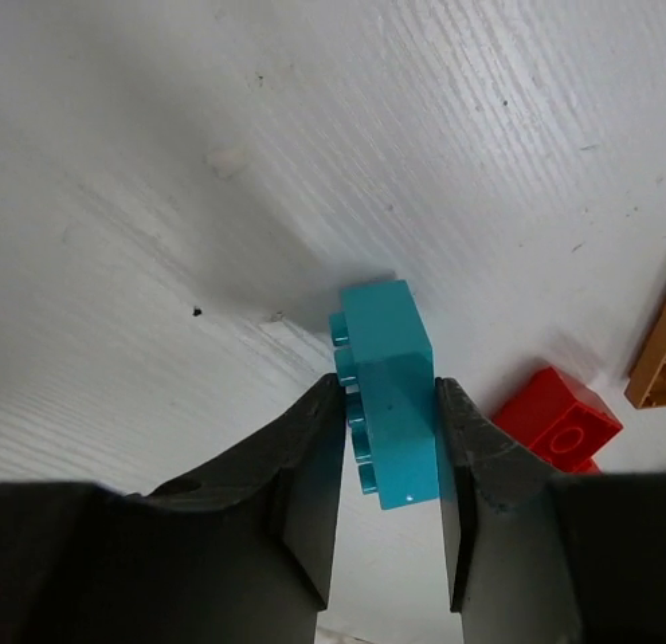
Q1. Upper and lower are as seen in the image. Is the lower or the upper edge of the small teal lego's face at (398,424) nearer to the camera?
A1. The upper edge.

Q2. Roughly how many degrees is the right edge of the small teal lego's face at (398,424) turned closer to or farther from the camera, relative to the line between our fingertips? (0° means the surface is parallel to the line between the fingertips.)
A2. Farther from the camera by 11°.

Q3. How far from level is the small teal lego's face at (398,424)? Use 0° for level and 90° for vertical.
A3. 6°.

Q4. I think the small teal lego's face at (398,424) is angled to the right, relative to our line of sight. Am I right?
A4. Yes.

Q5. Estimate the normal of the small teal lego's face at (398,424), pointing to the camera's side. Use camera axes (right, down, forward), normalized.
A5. (0.07, 0.51, -0.85)

